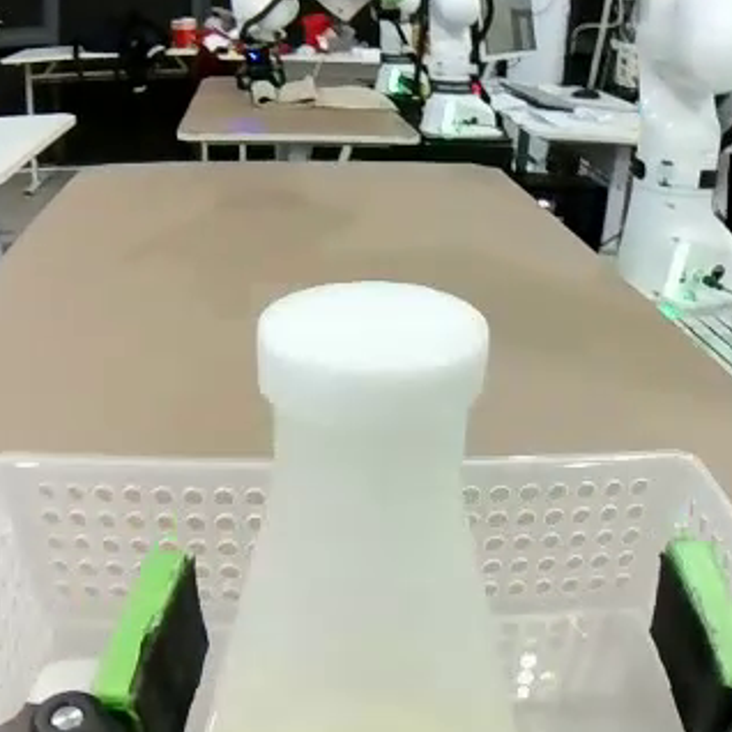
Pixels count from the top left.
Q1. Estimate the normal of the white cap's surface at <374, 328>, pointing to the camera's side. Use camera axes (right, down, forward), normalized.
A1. (0.02, -0.88, -0.48)

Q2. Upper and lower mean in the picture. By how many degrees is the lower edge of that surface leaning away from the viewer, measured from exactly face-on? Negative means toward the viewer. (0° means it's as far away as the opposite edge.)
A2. -64

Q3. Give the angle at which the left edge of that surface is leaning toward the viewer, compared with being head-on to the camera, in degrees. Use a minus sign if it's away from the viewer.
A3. 3

